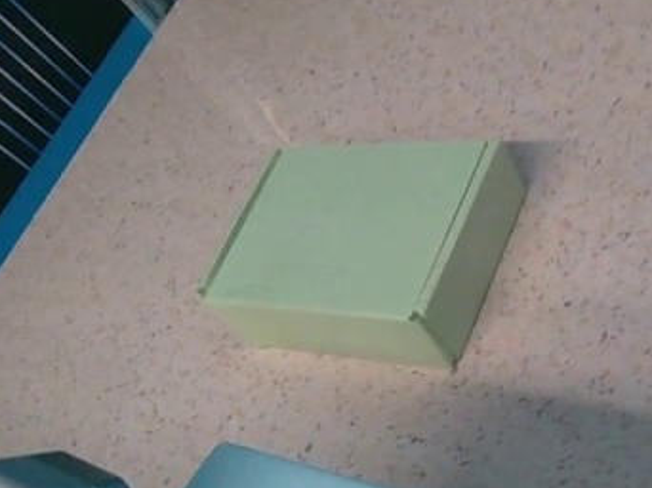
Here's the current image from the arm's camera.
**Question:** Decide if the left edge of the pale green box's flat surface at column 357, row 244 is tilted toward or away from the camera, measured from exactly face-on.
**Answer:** Away

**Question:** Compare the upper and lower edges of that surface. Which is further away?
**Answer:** Upper

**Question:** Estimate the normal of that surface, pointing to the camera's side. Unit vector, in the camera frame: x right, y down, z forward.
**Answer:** x=-0.56, y=-0.57, z=-0.60

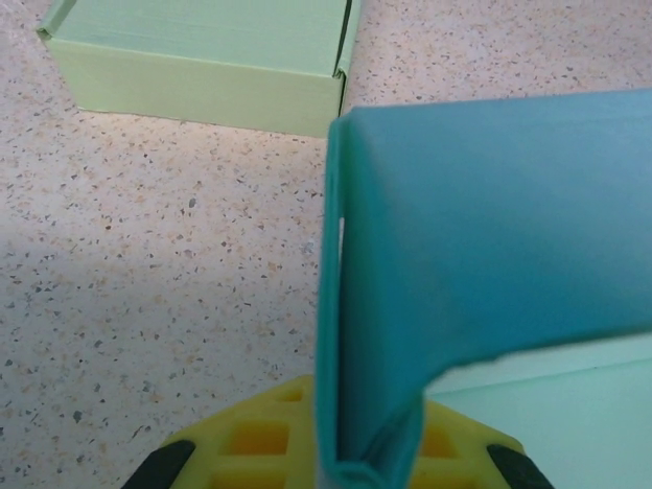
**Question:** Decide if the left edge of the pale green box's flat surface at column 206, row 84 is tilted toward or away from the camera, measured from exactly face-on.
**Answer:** Away

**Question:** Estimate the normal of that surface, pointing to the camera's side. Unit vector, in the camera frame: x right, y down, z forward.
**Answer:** x=-0.12, y=0.83, z=-0.55

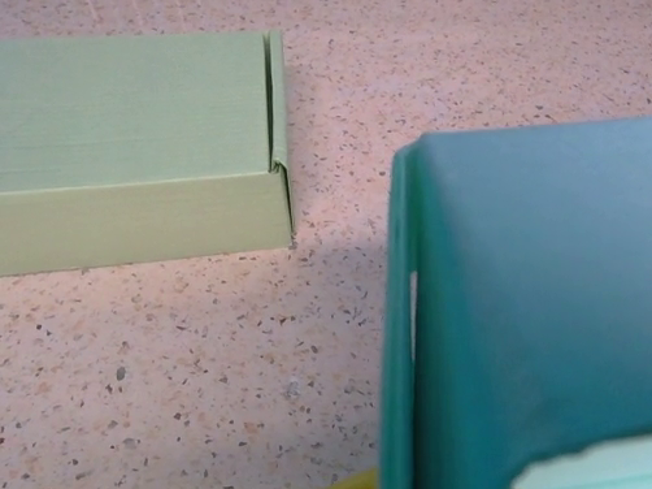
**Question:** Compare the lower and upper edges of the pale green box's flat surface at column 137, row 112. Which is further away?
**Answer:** Upper

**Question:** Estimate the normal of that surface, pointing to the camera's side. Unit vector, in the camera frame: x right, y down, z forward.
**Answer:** x=-0.06, y=-0.64, z=-0.77

